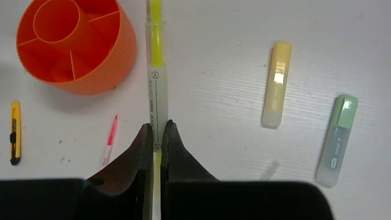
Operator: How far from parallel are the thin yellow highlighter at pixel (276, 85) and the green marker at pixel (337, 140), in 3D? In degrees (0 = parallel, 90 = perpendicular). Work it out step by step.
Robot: Ends: upper (282, 41); lower (270, 128)
Axis, lower to upper (right, down, forward): (0.18, -0.97, 0.13)
Other ends: upper (349, 95); lower (324, 186)
Other axis, lower to upper: (0.34, -0.93, 0.12)
Result: 9 deg.
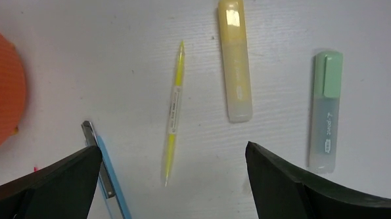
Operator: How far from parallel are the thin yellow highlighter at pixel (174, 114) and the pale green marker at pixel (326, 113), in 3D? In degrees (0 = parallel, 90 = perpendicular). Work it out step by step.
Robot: Ends: lower (164, 186); upper (183, 41)
Axis, upper to lower (right, down, forward): (-0.13, 0.99, 0.02)
Other ends: upper (329, 51); lower (322, 173)
Other axis, lower to upper: (0.03, -1.00, -0.03)
Result: 6 deg.
